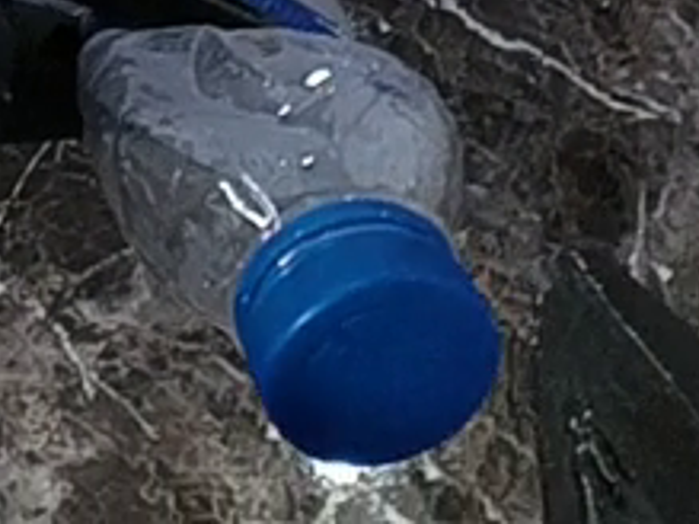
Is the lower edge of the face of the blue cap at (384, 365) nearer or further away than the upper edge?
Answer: further away
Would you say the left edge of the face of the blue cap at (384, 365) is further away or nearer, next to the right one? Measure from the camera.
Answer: nearer
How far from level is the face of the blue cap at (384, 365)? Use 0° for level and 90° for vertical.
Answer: 60°
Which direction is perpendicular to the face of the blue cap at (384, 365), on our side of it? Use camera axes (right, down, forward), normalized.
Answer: (0.24, 0.42, -0.87)
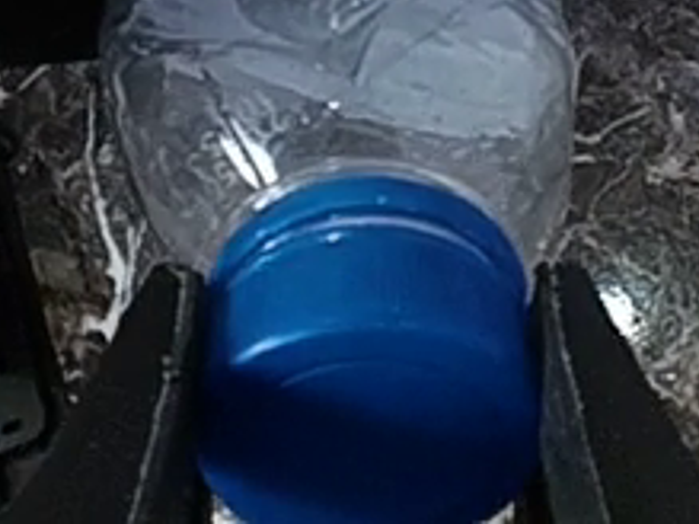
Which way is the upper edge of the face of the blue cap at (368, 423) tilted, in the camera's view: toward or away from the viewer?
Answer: toward
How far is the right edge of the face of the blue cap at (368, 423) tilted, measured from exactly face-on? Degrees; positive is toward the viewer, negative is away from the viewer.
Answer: 1
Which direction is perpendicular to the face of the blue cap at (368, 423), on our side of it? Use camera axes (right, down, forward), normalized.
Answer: (-0.03, 0.53, -0.85)
